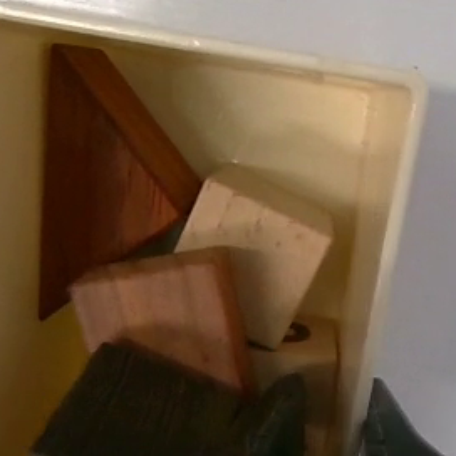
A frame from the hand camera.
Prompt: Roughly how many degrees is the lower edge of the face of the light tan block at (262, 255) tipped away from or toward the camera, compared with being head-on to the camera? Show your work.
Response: Normal (right, down, forward): (-0.13, 0.04, -0.99)
Result: away from the camera by 5 degrees

